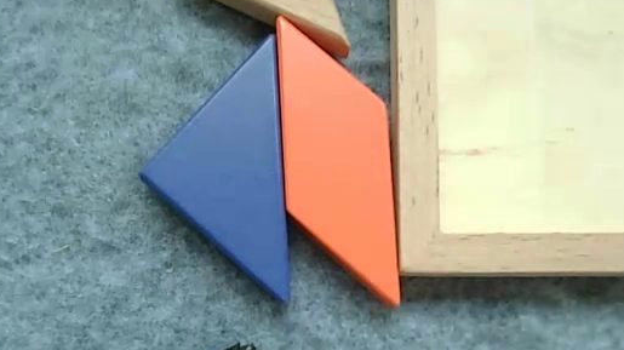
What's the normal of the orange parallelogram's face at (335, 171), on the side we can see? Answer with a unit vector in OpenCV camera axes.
x=0.10, y=-0.28, z=-0.96

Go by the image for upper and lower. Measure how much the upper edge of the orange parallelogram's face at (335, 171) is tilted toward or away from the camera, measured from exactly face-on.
17 degrees away from the camera

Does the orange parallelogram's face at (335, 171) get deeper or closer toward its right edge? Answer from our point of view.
Deeper

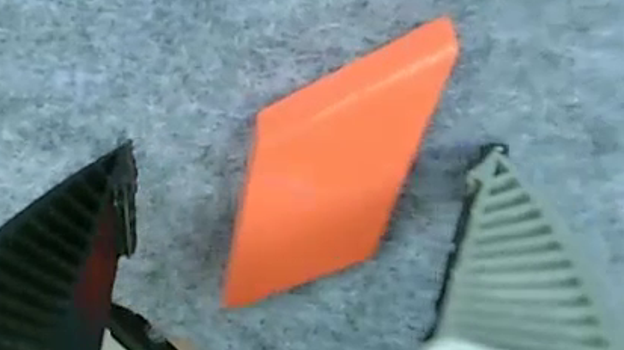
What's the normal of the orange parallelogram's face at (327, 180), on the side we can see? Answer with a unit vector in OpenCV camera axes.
x=0.01, y=0.68, z=-0.73

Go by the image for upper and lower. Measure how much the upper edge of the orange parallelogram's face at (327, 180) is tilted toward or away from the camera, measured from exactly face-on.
43 degrees toward the camera

